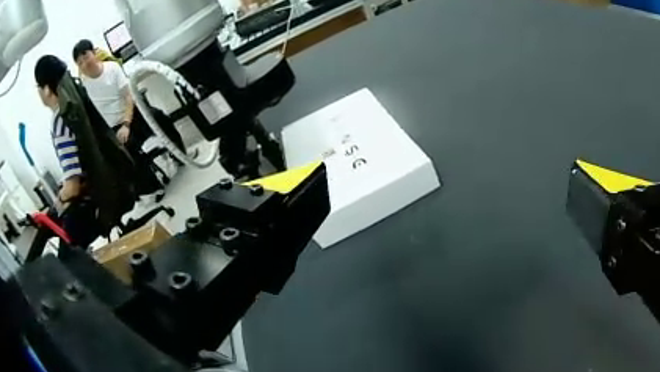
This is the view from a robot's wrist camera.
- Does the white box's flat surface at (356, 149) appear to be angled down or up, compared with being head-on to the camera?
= Up.
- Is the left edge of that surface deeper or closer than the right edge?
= Deeper.
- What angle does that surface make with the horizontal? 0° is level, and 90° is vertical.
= 1 deg.
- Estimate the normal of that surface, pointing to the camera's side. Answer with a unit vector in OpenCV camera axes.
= (-0.43, -0.66, -0.61)
